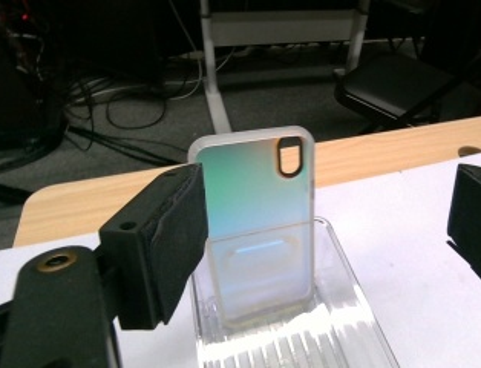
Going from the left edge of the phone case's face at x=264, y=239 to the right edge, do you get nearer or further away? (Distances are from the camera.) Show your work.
Normal (right, down, forward): [0.13, 0.49, -0.86]
Result: Further away.
